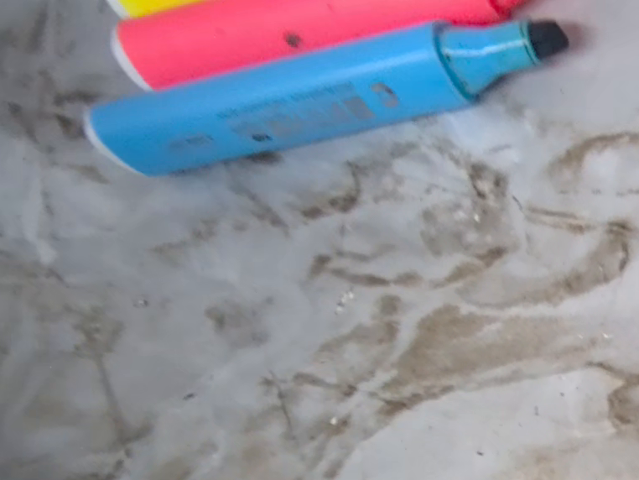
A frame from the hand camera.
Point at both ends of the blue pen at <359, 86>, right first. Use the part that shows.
<566, 34> and <100, 152>
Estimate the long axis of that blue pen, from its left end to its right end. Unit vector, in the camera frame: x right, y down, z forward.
[0.70, -0.24, -0.67]
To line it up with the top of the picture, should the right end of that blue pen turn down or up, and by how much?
Turn it down by 14°.
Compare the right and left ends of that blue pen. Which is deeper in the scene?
Left.
